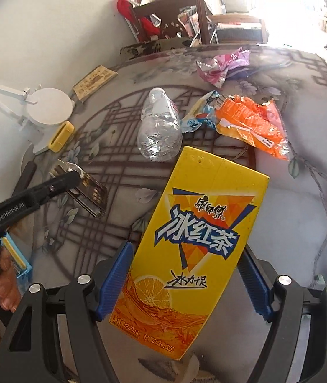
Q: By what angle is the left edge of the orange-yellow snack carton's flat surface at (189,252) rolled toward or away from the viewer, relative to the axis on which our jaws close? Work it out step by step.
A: Normal (right, down, forward): [-0.31, -0.21, -0.93]
Line between the fingertips: [0.99, 0.00, -0.11]
Result: away by 12 degrees
